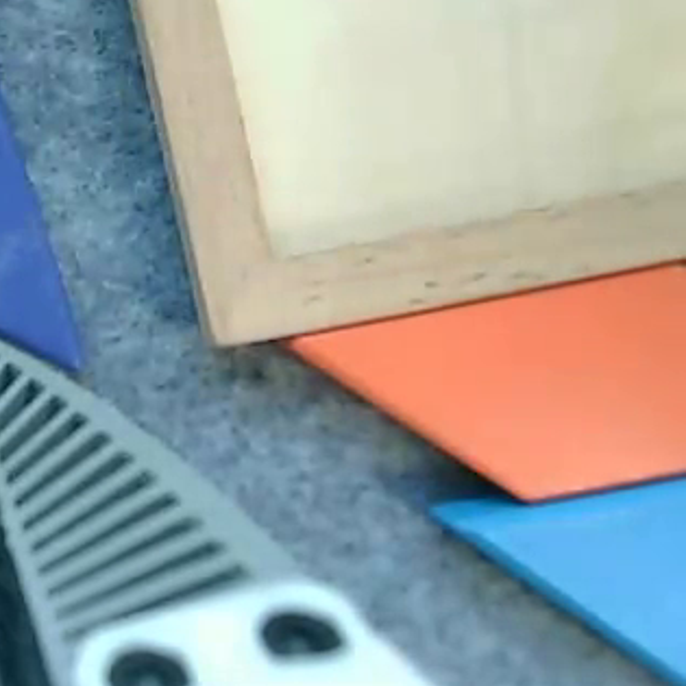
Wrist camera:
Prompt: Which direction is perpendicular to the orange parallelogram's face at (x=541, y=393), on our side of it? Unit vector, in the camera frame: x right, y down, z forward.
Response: [0.26, 0.07, -0.96]

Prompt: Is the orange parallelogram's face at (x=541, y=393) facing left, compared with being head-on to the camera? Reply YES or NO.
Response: NO

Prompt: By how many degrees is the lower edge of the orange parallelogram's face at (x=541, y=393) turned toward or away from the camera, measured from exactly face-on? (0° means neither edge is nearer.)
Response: 6° away.

